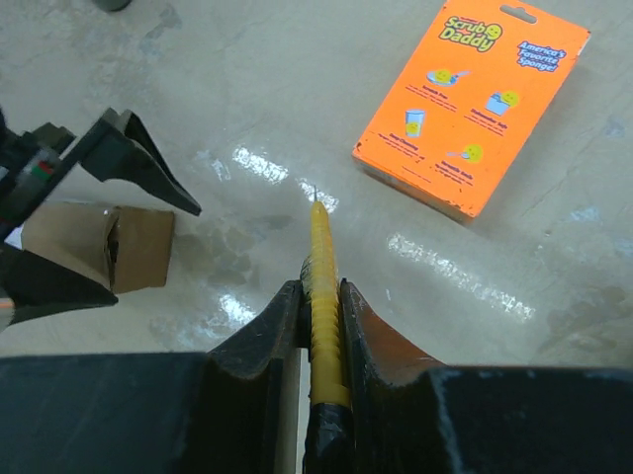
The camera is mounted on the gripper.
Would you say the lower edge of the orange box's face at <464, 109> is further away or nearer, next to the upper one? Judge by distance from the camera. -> Nearer.
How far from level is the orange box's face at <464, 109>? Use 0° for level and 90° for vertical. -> 1°.
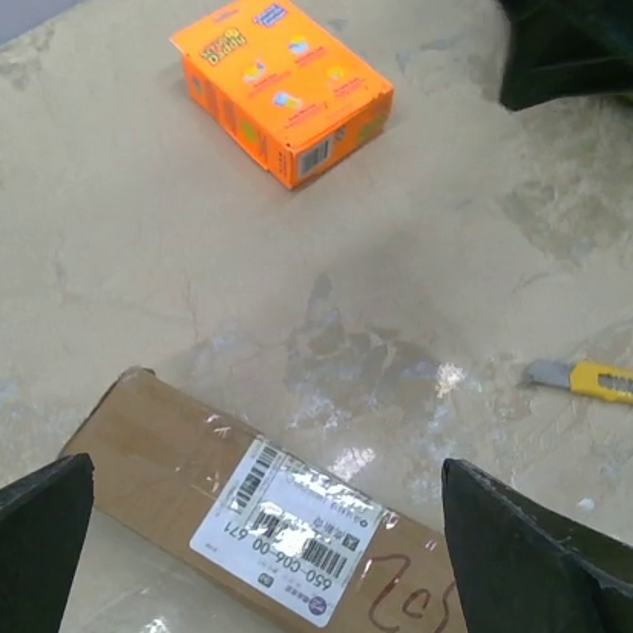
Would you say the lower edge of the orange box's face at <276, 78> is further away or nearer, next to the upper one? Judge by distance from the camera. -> Nearer.
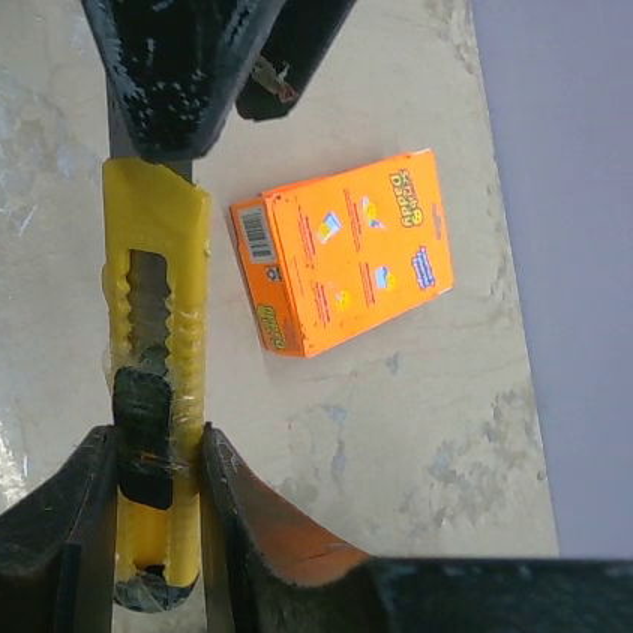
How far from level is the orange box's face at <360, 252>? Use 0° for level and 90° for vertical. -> 1°.
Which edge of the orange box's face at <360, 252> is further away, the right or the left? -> Right.
